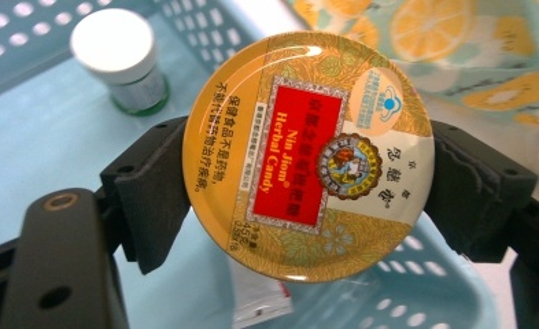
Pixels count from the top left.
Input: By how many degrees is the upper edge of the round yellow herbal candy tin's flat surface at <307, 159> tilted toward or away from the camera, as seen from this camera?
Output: 0°
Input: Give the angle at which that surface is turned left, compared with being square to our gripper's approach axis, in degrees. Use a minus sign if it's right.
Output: -1
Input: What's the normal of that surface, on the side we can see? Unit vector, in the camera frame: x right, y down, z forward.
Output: [-0.03, 0.02, -1.00]
